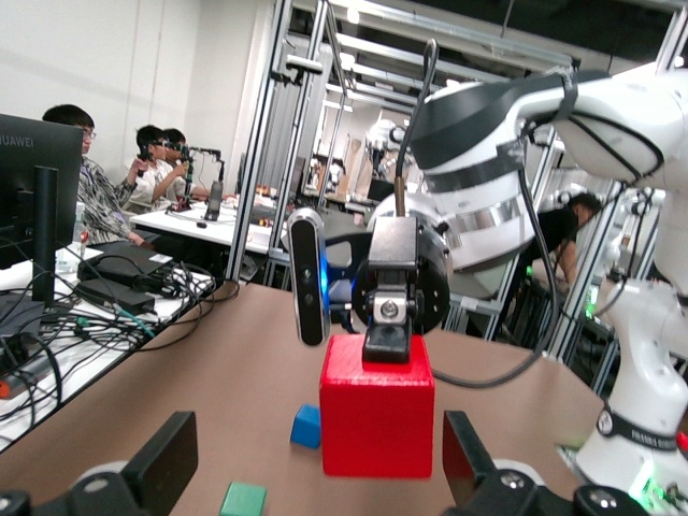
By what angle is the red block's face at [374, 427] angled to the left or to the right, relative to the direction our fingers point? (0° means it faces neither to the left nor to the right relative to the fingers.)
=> Left by 4 degrees.
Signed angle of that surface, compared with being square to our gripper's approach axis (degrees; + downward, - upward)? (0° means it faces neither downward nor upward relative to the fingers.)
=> 6
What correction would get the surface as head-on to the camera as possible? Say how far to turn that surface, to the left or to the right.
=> Turn it right by 1 degree.
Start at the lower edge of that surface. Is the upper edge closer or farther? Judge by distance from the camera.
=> Closer.
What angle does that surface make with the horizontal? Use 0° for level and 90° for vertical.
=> 90 degrees.
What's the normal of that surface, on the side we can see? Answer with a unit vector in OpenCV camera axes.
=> (-0.08, 0.19, -0.98)
